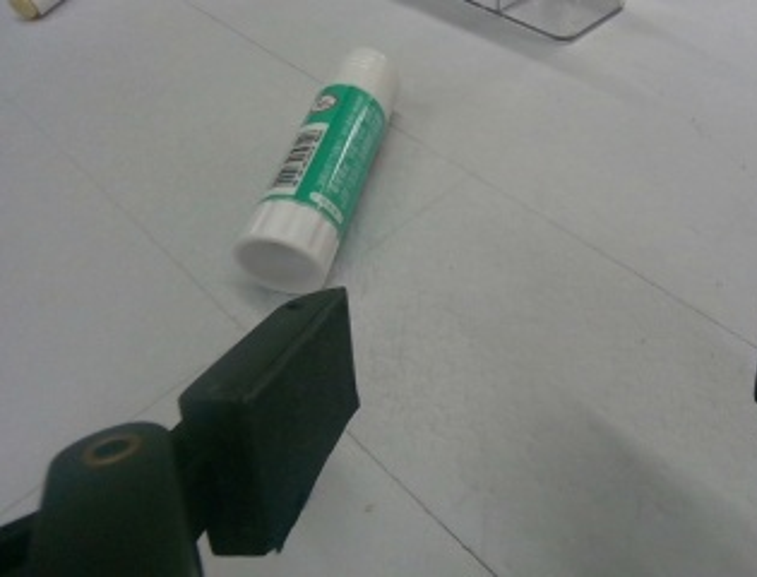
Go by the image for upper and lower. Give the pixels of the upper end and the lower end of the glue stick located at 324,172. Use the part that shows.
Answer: 380,54 and 270,288
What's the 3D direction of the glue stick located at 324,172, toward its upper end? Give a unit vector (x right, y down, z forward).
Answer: [0.25, -0.80, 0.54]
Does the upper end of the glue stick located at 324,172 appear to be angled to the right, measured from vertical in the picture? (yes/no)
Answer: Yes
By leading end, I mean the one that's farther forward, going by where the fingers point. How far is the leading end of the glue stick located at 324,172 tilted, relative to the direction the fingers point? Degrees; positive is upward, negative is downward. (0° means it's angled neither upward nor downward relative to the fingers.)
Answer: 37
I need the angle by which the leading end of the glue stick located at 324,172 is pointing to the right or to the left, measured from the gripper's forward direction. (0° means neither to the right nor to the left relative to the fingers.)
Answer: 8° to the right
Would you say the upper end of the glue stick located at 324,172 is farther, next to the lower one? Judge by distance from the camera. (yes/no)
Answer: Yes
